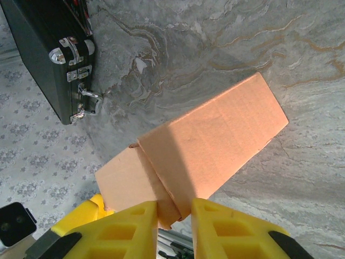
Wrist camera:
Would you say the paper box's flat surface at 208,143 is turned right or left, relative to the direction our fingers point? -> right
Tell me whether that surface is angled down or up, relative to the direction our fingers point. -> up
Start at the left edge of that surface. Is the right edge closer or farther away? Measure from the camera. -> farther away
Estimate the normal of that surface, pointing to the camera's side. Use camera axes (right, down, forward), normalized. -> [0.44, -0.19, -0.88]
